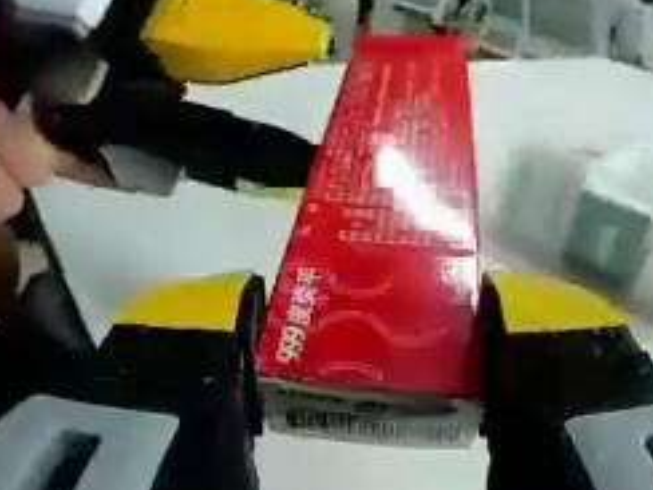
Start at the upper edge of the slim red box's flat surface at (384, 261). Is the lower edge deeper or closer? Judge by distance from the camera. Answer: closer
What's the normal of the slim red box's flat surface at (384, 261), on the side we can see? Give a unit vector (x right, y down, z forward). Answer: [-0.04, -0.68, -0.73]
